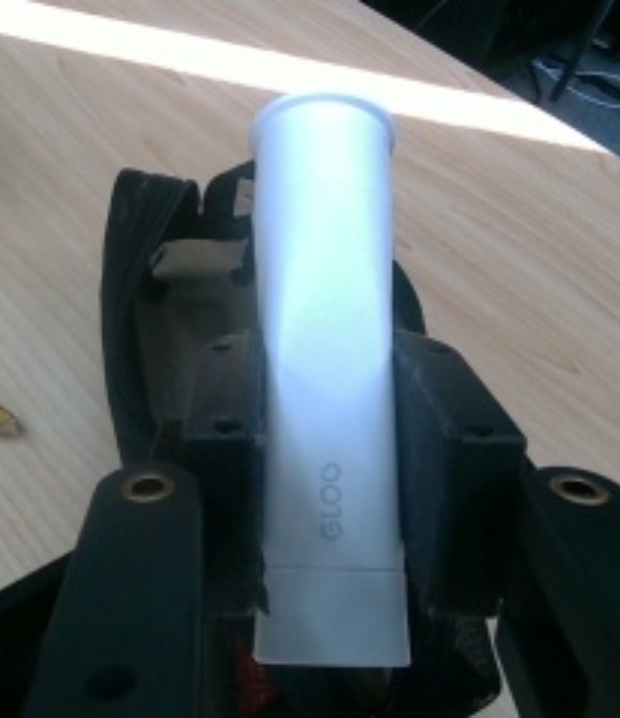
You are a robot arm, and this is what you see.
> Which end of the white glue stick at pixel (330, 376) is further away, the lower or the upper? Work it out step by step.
Ends: upper (326, 94); lower (333, 665)
Axis, lower to upper (right, down, forward): (0.00, -0.96, 0.29)
Result: upper
